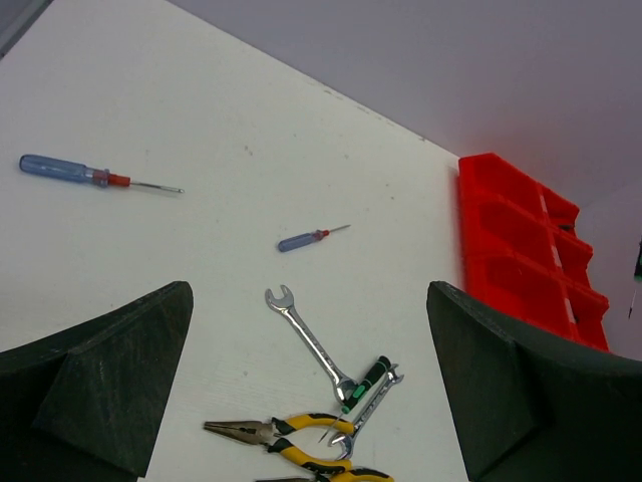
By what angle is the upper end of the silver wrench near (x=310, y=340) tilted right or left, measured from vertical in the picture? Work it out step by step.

Ends: upper (x=270, y=287); lower (x=351, y=396)
Result: 36° left

